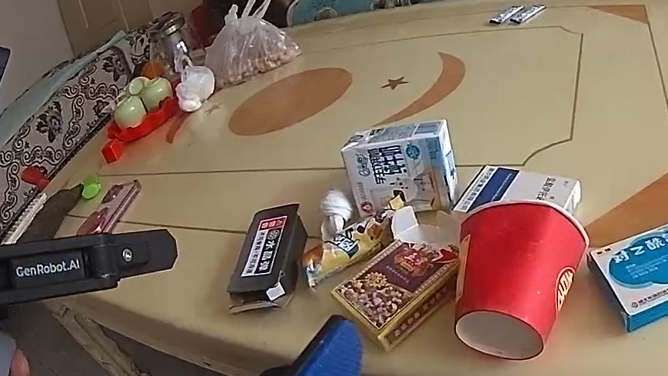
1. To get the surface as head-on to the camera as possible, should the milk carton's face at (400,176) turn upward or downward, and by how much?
Turn it upward by 25°.
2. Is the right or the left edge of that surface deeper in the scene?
The left edge.
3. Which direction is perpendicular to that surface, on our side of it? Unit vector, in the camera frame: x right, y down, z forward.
(-0.31, 0.44, -0.84)
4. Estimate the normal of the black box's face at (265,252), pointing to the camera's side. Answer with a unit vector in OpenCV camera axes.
(-0.33, -0.78, -0.53)
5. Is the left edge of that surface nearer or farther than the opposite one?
Farther.
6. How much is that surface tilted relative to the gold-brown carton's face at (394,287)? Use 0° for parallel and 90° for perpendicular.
1°.
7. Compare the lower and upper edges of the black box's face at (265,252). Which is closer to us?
The lower edge.
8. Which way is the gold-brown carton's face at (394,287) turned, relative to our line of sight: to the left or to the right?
To the left.
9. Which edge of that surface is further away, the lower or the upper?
The upper edge.
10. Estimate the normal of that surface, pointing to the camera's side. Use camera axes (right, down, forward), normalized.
(-0.34, -0.78, -0.53)
